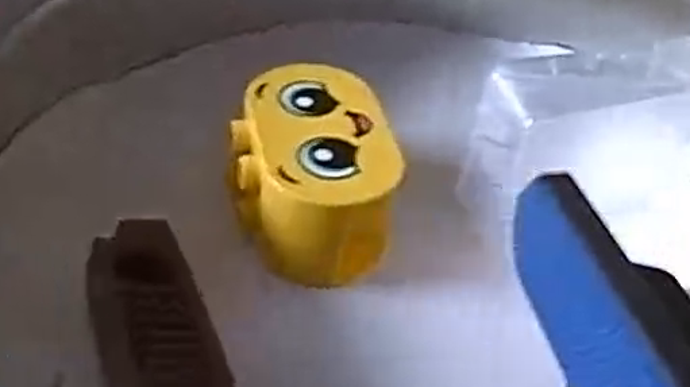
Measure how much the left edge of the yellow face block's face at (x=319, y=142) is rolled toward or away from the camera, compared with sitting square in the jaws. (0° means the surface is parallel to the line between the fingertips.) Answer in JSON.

{"direction": "toward", "degrees": 2}

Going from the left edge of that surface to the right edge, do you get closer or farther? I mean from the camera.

Farther.

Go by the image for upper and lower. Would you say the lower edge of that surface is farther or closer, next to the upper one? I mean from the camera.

Closer.

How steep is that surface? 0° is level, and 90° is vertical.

3 degrees.

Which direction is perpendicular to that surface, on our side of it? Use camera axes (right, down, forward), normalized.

[0.12, -0.73, -0.68]

